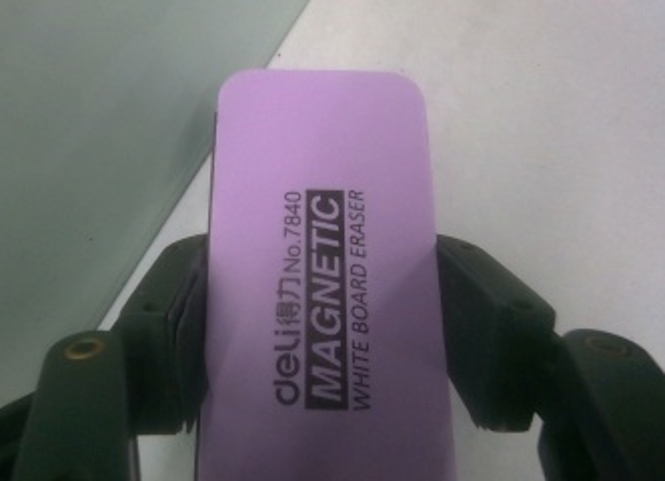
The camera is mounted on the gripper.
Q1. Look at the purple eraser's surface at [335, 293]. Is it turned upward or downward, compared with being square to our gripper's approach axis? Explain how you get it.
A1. Normal (right, down, forward): (0.17, -0.24, -0.96)
Fingers: (-0.12, -0.30, 0.95)
Result: up

